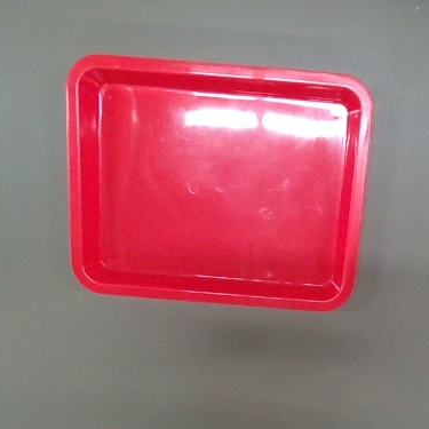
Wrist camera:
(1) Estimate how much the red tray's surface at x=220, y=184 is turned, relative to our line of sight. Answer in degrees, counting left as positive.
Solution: 9
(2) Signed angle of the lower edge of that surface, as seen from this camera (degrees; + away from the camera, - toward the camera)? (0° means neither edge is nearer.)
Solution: 1
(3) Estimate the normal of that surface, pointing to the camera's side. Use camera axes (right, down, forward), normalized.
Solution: [-0.17, 0.08, -0.98]
